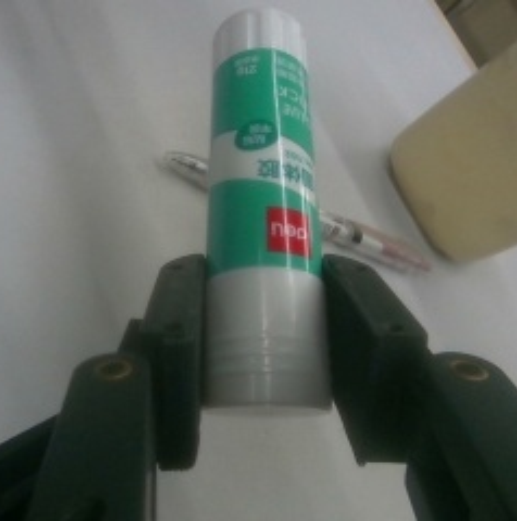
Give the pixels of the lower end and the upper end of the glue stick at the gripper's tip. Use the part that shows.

(266, 411) and (259, 9)

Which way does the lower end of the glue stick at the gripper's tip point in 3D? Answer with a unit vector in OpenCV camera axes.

[0.01, 0.93, -0.38]

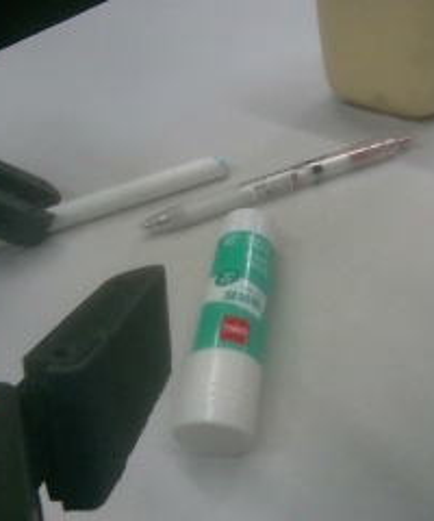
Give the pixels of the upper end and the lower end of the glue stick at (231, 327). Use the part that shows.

(250, 209) and (211, 454)

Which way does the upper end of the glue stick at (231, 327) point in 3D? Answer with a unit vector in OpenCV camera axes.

[0.15, -0.74, 0.65]

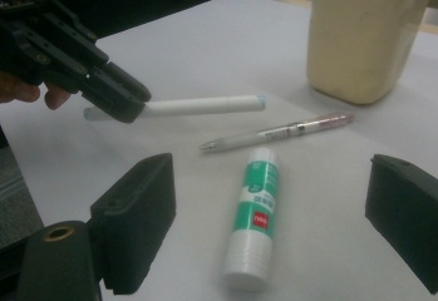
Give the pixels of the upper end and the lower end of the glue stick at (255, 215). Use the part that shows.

(267, 148) and (241, 289)

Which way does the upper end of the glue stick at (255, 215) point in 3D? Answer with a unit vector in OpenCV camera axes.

[0.25, -0.69, 0.68]

